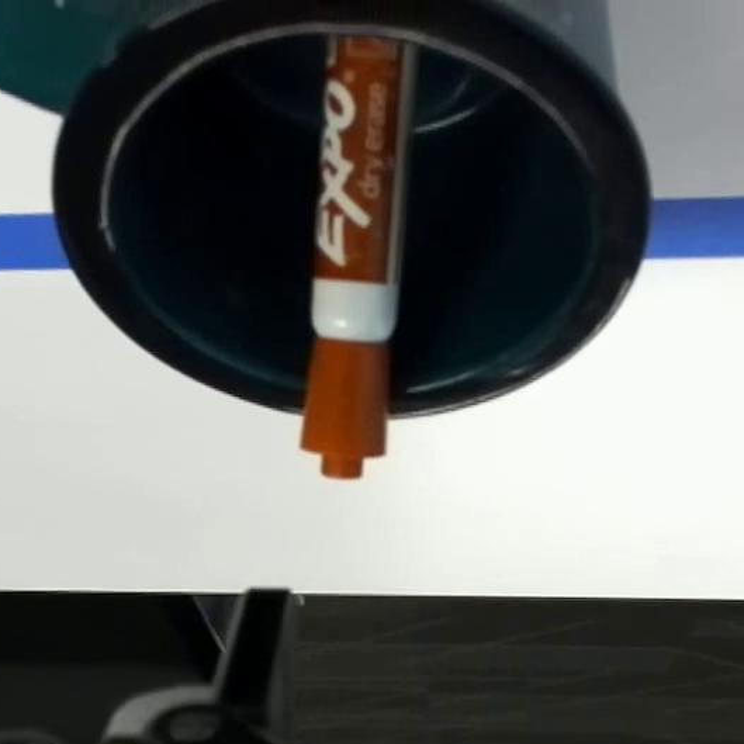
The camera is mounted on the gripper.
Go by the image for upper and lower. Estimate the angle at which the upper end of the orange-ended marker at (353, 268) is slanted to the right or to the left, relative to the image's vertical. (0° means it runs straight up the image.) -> to the right by 4°
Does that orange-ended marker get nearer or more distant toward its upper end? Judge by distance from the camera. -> nearer
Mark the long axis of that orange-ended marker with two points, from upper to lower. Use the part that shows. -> (370, 38) and (337, 477)
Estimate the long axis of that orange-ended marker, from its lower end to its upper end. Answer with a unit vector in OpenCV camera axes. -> [0.08, -0.97, -0.23]
